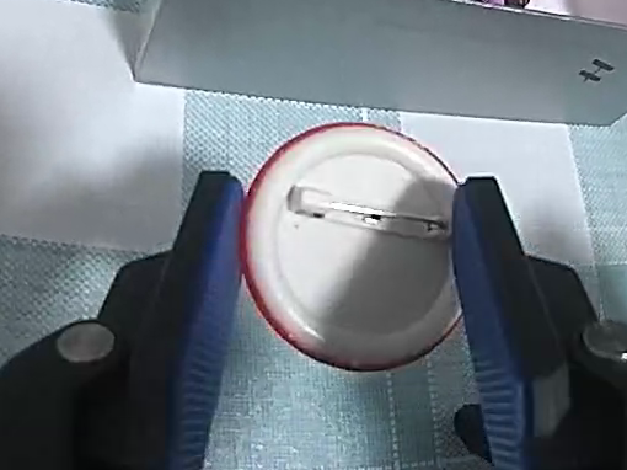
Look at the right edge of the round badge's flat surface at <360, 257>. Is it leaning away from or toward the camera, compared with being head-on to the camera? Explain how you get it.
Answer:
Normal (right, down, forward): [0.09, -0.13, -0.99]
Result: away
